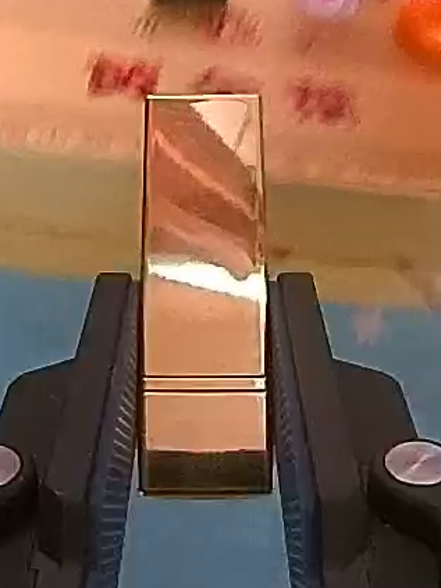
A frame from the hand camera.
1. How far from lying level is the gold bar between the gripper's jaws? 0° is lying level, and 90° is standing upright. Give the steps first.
Ends: lower column 208, row 494; upper column 196, row 95
Axis, upper to lower (right, down, forward): [0.04, 0.96, -0.27]
Up: [0.18, -0.46, -0.87]
Result: 11 degrees
